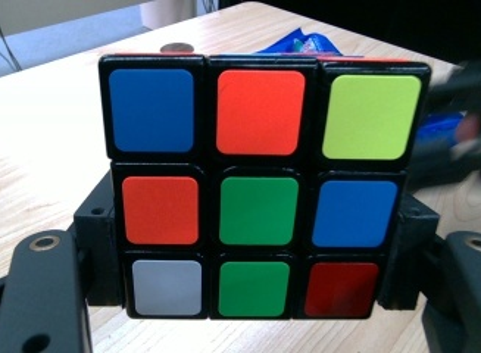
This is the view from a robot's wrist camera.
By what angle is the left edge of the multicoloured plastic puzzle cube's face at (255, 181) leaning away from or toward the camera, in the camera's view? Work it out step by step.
Normal (right, down, forward): x=0.05, y=0.32, z=-0.95
Result: 5 deg toward.
